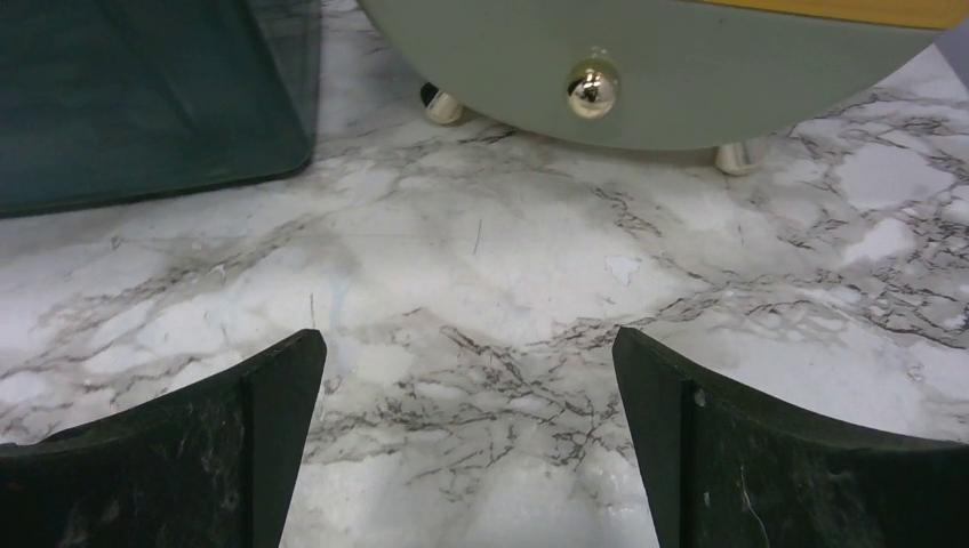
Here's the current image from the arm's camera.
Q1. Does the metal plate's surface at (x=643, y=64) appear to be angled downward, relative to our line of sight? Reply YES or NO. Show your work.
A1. Normal (right, down, forward): (-0.24, 0.87, -0.44)
Result: YES

